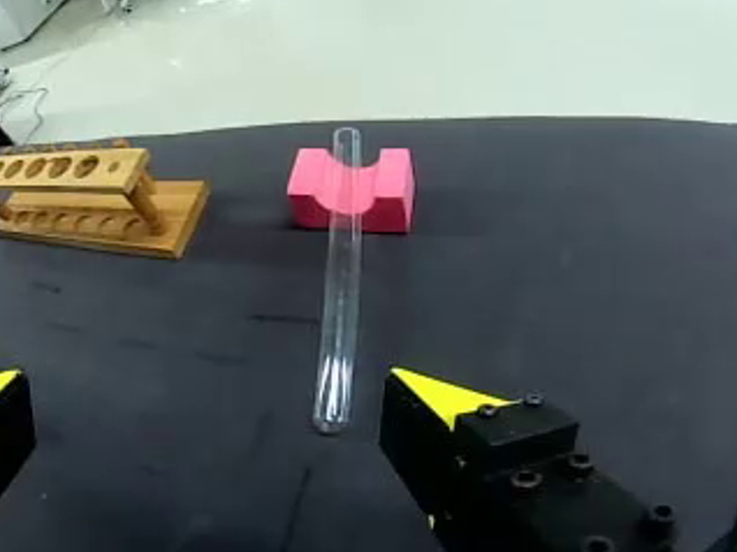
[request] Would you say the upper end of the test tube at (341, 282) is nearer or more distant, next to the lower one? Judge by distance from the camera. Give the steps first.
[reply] Ends: upper (344, 128); lower (331, 435)
Axis, lower to upper (right, down, forward): (0.01, -0.94, 0.33)
Result: more distant
